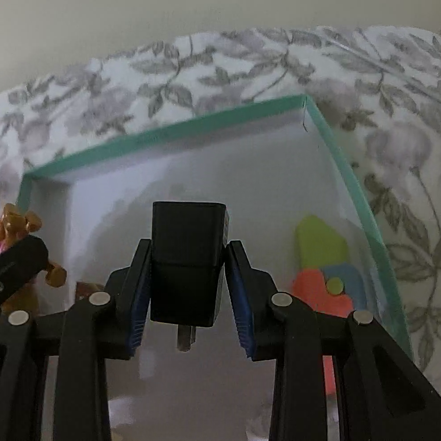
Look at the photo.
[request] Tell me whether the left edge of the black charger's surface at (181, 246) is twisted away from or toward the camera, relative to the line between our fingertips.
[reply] Away
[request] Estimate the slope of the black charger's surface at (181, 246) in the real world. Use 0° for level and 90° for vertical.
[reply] 23 degrees
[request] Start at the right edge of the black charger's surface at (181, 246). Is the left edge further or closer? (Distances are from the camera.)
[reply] Further
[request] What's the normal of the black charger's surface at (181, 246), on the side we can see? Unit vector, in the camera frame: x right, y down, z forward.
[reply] x=-0.07, y=0.02, z=-1.00
